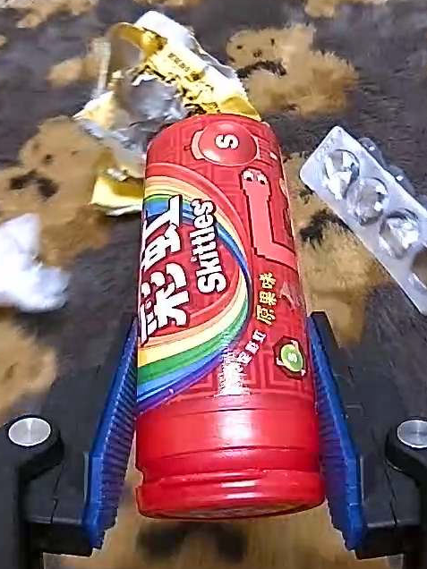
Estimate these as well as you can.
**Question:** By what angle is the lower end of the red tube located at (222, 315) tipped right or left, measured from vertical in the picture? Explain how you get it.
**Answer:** Ends: lower (229, 519); upper (216, 108)
Result: Right by 2 degrees.

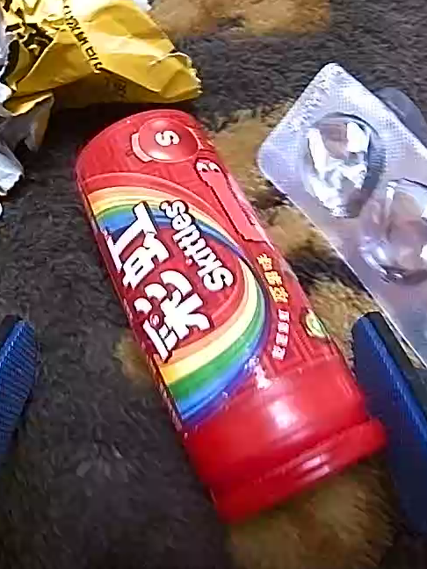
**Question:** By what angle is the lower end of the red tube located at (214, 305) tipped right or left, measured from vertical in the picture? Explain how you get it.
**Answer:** Ends: lower (305, 489); upper (124, 118)
Result: Right by 26 degrees.

